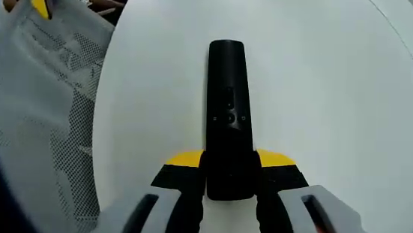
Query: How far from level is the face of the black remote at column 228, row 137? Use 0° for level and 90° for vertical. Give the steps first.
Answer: Normal (right, down, forward): x=-0.17, y=-0.25, z=-0.95
Up: x=-0.20, y=-0.25, z=-0.95
Result: 2 deg
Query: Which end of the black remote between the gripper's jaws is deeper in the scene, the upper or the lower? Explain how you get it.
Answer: Ends: upper column 227, row 40; lower column 228, row 200
Axis, lower to upper (right, down, forward): x=0.04, y=-0.97, z=0.25
Result: upper
